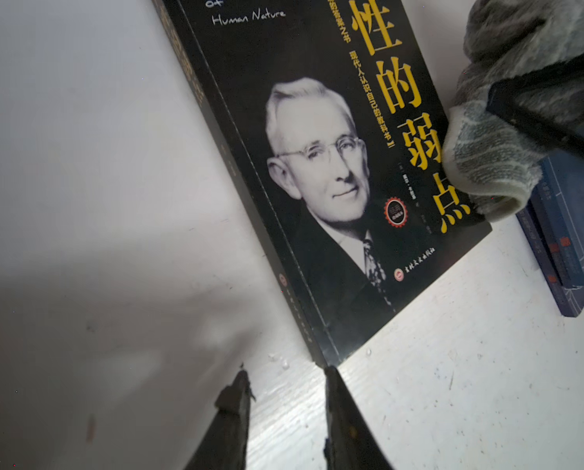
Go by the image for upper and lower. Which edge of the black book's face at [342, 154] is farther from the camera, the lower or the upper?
upper
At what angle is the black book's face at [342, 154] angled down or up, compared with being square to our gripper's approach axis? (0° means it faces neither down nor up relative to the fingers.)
36° up
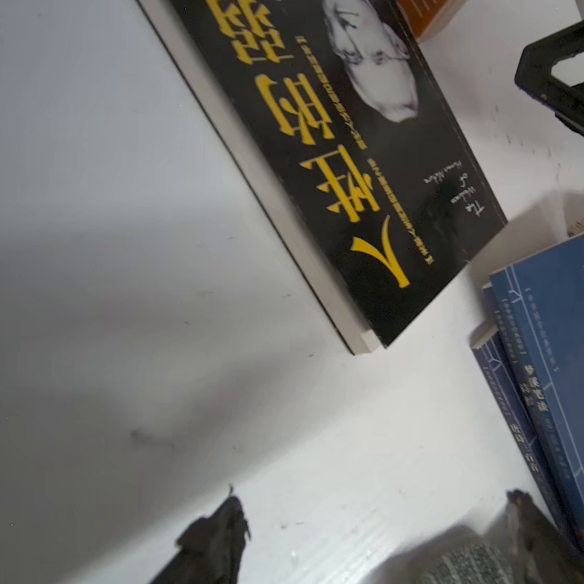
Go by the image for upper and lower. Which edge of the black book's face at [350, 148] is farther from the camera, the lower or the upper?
upper
